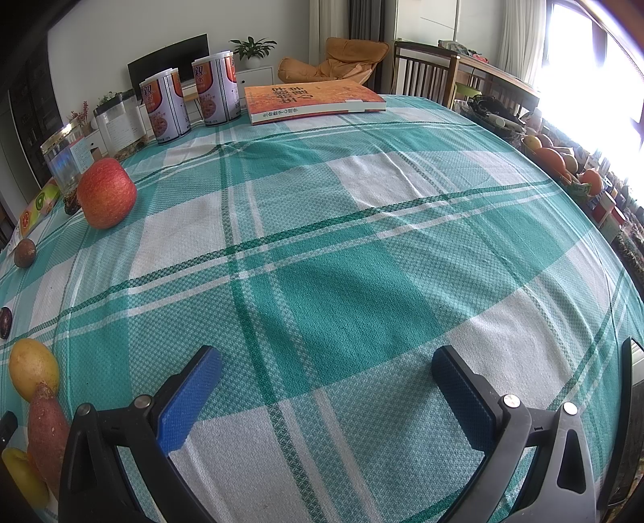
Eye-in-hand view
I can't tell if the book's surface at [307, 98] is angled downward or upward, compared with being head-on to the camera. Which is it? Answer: Upward.
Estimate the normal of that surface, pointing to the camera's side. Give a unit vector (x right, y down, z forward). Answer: [0.02, -0.56, -0.83]
